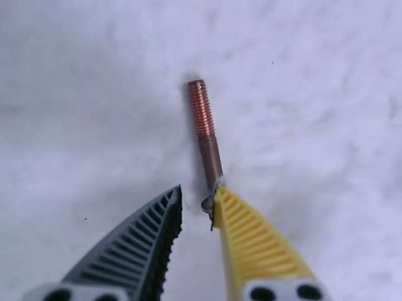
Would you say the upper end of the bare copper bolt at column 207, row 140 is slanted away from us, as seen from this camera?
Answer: Nope
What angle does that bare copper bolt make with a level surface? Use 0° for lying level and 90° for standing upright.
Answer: 4°
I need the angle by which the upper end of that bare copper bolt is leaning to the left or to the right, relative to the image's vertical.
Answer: 10° left
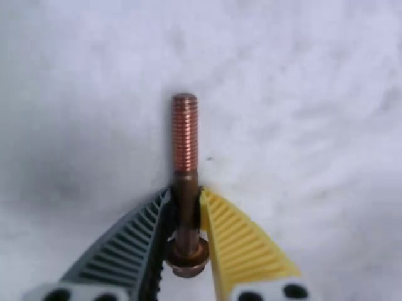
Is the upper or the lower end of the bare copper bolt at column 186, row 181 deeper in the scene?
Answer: Lower
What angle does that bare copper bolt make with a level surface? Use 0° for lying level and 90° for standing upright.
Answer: 8°
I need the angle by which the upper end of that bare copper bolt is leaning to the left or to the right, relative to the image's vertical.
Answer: 2° left
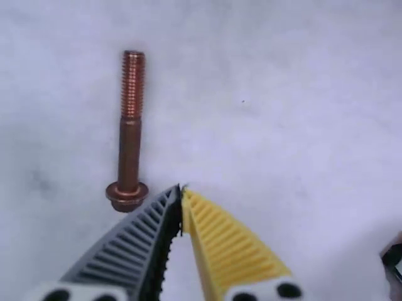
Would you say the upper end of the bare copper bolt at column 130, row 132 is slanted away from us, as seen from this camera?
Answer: Nope
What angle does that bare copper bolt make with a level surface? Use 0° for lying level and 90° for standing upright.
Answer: 2°
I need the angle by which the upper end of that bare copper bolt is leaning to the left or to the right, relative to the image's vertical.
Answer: 3° right
